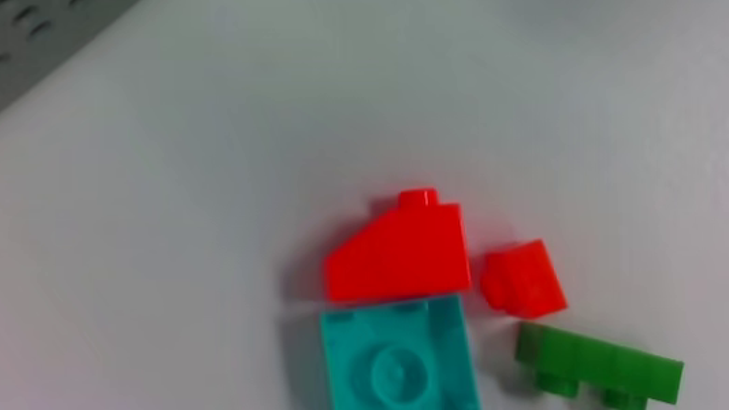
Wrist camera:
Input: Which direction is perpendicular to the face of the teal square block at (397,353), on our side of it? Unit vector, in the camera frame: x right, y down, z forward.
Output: [0.13, -0.07, -0.99]
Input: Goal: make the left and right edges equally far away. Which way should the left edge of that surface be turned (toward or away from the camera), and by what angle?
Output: Turn it 10 deg away from the camera
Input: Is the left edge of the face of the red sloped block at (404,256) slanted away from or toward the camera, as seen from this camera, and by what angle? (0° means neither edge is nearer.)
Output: 8 deg toward
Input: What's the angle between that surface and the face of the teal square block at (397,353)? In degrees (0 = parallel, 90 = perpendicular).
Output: 3 deg
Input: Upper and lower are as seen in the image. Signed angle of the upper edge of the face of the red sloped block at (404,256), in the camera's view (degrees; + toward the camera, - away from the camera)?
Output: -3
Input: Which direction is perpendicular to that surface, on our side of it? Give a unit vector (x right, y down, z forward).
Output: [0.09, -0.10, -0.99]
